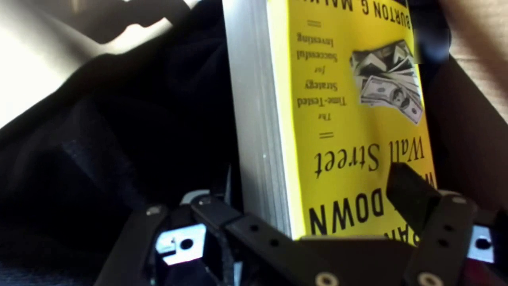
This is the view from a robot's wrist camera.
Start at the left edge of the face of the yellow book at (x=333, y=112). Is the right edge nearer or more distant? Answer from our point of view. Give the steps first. Normal (right, down, forward): (0.50, -0.06, -0.86)
Result: More distant.
